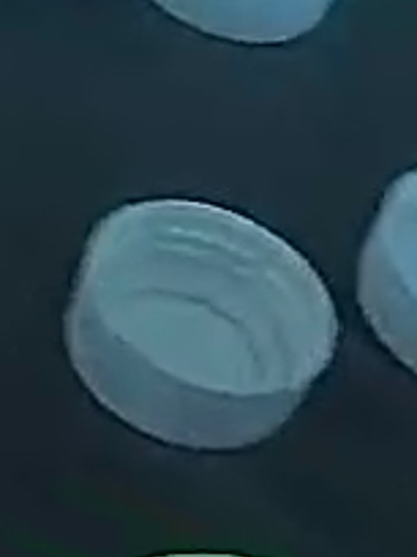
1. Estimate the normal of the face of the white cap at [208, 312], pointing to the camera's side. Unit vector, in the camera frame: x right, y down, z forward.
x=0.34, y=-0.55, z=-0.77
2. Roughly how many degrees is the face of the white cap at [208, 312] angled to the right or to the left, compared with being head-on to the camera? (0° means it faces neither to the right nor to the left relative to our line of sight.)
to the right by 24°
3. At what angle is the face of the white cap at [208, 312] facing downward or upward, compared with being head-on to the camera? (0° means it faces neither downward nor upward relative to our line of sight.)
upward by 34°
